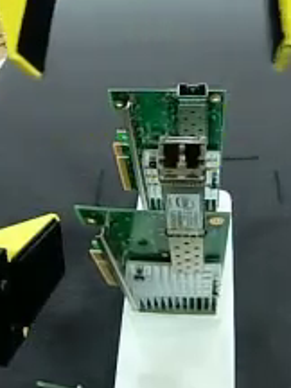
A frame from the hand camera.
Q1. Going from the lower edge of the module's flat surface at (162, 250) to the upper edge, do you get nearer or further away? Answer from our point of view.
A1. nearer

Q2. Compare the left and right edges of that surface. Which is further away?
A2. left

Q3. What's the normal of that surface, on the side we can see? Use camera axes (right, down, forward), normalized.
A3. [-0.11, 0.78, -0.62]

